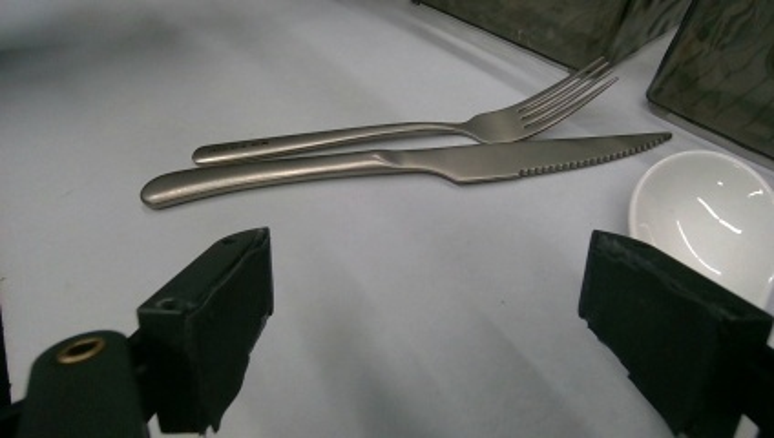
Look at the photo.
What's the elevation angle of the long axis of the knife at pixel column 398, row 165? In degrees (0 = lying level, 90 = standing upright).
0 deg.
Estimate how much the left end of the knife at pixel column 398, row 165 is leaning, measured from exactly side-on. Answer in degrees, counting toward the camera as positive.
-3
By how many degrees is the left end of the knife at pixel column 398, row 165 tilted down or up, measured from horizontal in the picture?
4 deg down.
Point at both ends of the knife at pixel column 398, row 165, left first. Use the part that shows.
column 139, row 183 and column 670, row 147
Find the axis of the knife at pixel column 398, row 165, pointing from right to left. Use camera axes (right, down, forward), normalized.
x=-1.00, y=0.06, z=0.07
